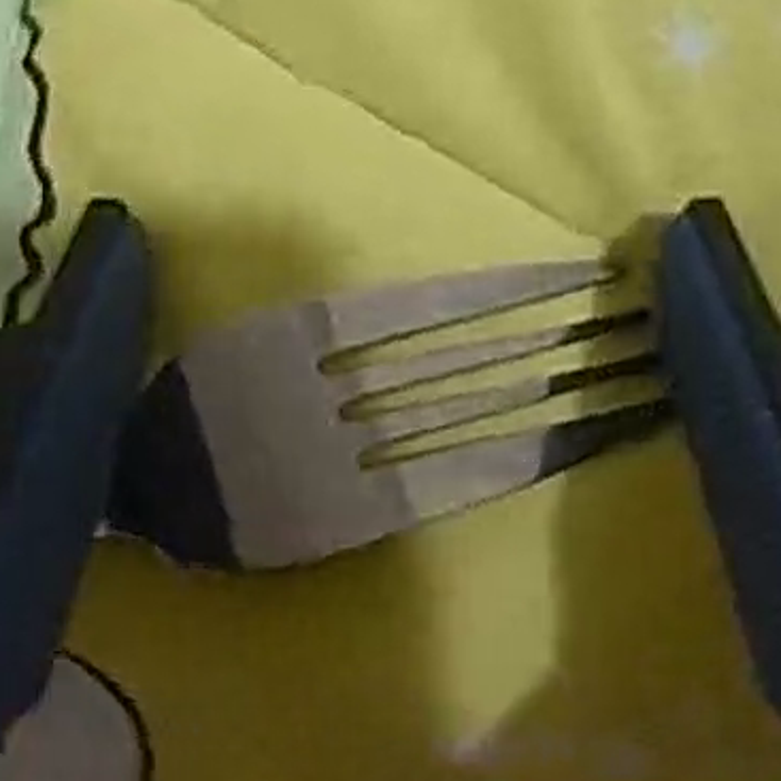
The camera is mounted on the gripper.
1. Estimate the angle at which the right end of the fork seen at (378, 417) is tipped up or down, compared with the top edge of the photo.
17° up.
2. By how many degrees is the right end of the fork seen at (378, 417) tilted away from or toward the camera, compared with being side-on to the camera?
2° toward.
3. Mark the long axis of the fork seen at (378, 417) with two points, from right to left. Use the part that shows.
(652, 327) and (101, 492)
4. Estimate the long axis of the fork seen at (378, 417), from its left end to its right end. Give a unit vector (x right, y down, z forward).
(0.95, -0.30, -0.03)
